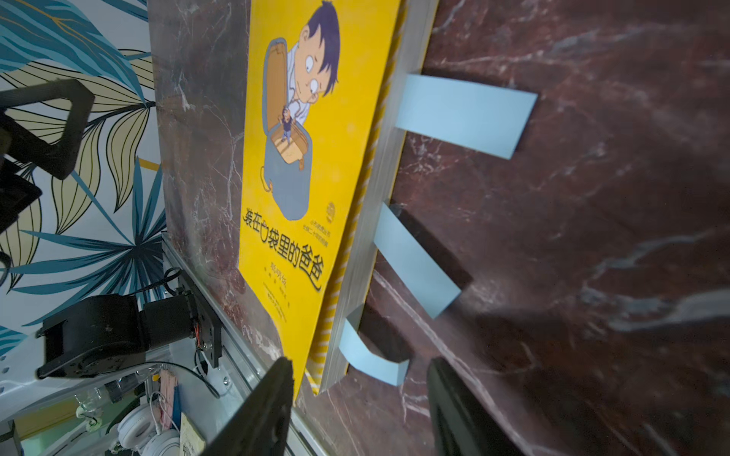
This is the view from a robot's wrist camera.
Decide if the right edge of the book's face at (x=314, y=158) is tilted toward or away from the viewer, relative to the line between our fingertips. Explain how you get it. Normal (right, down, forward): [-0.72, 0.09, -0.69]
Line between the fingertips: [1.00, 0.01, 0.02]
Result: Toward
